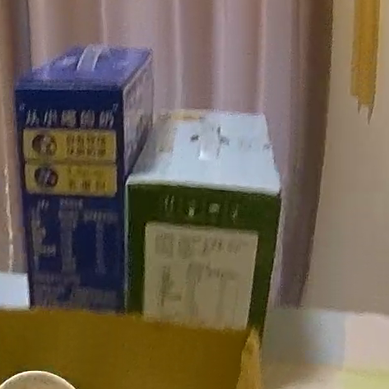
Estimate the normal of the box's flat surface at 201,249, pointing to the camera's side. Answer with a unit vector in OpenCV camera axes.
(-0.07, 0.33, -0.94)
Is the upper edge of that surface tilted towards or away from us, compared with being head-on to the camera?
towards us
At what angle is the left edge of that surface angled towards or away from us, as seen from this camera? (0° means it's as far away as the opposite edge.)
away from us by 4°
